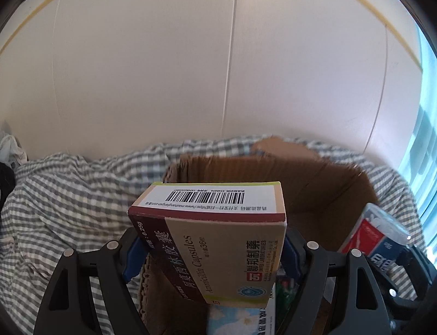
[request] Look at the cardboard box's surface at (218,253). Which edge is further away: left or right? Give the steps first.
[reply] Normal (right, down, forward): [-0.19, 0.42, -0.89]
Result: The left edge
